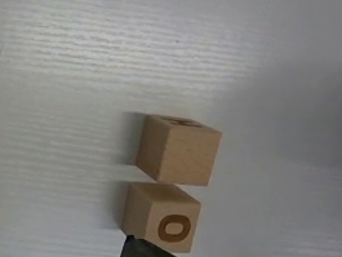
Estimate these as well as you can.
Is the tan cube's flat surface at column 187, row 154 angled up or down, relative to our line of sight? Down
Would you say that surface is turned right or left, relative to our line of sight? Right
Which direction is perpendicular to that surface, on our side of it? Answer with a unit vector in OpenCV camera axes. x=0.41, y=0.23, z=-0.88
